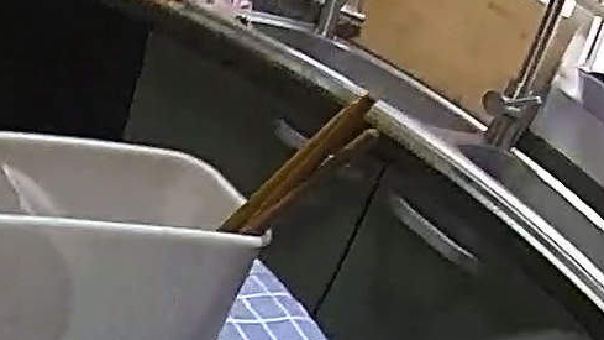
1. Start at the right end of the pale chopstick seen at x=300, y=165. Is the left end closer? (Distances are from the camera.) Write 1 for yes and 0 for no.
0
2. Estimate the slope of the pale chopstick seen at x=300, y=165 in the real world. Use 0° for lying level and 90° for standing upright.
67 deg
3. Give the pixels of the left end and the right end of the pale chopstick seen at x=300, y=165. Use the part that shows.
x=226, y=232 and x=373, y=98
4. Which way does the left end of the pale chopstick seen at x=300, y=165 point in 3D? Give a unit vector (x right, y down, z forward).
[-0.71, 0.64, 0.28]
